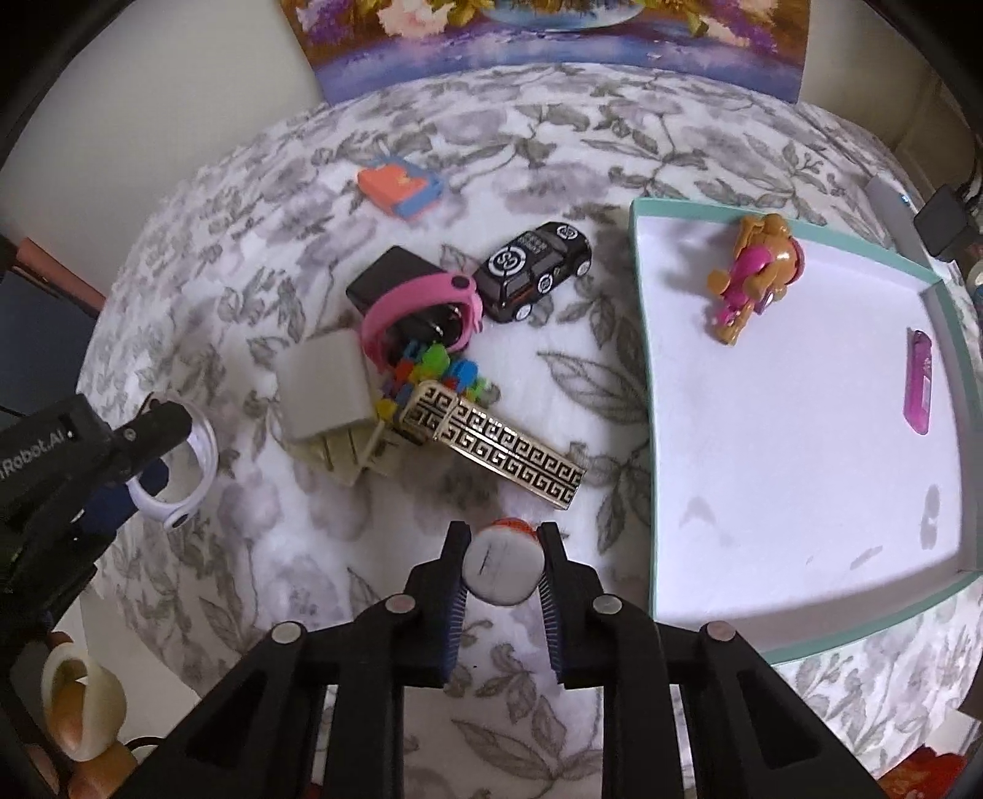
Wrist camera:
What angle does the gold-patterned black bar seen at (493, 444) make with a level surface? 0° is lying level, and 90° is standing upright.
30°.
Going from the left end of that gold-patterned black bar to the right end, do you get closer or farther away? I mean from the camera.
Farther away.
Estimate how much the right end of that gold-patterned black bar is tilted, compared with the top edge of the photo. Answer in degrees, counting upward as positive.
-29
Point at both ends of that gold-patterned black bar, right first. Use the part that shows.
(577, 489) and (410, 398)
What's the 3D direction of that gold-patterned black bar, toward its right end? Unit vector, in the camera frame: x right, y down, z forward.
[0.85, 0.49, 0.20]
